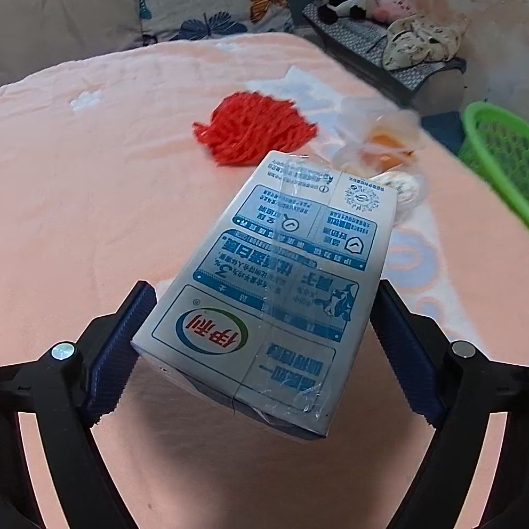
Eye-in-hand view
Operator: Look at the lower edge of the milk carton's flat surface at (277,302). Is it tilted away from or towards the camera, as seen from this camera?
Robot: Towards
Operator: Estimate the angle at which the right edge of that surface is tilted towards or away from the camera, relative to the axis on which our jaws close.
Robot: Away by 2°
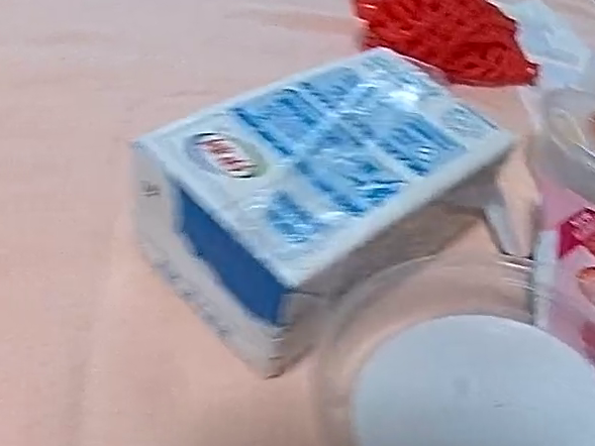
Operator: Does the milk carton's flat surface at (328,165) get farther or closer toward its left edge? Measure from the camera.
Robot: Closer
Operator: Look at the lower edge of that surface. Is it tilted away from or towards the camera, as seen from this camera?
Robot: Towards
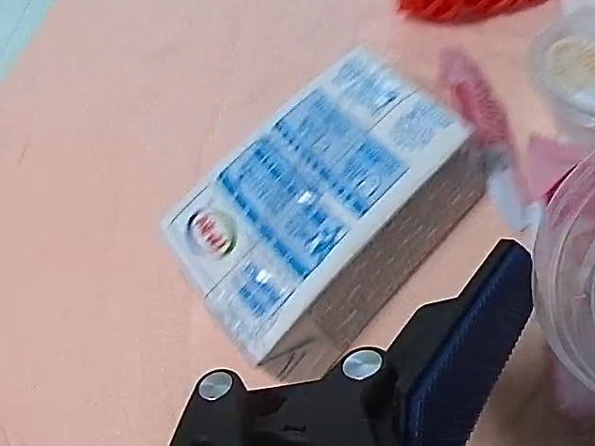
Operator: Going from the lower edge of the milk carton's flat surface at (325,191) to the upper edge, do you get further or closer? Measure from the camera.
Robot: Further
